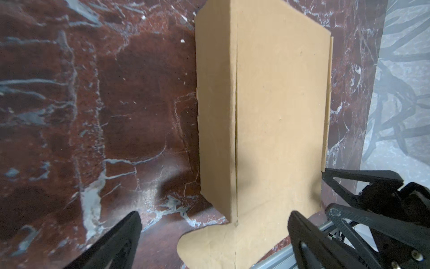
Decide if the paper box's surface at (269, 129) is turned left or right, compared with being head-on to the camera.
Right

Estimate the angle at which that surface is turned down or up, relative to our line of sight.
8° down

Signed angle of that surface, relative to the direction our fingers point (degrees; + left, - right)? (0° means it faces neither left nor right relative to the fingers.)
-35

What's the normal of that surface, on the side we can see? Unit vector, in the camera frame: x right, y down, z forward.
[0.57, 0.10, -0.82]

